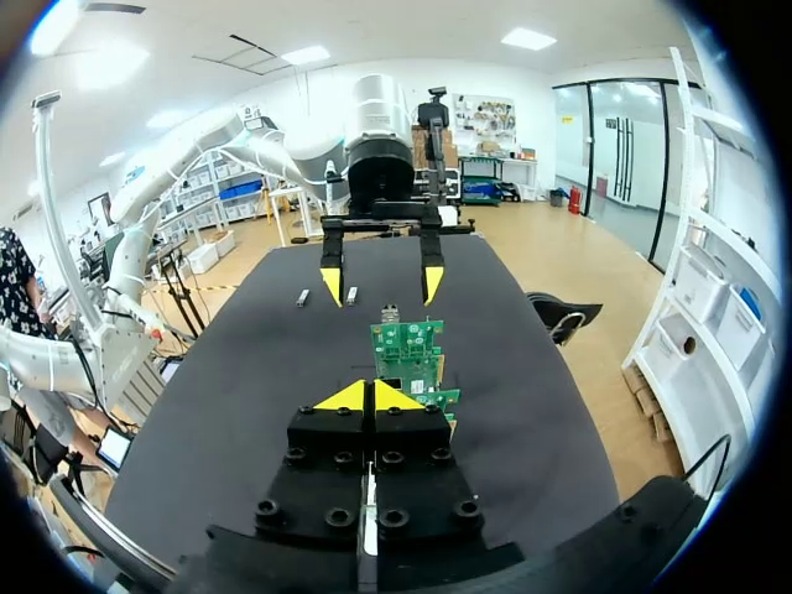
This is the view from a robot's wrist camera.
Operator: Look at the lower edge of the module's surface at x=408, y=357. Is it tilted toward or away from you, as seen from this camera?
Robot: away
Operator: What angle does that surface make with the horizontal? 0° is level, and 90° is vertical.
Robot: 88 deg
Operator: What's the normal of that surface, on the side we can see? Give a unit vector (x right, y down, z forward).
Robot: (0.05, 0.53, -0.84)
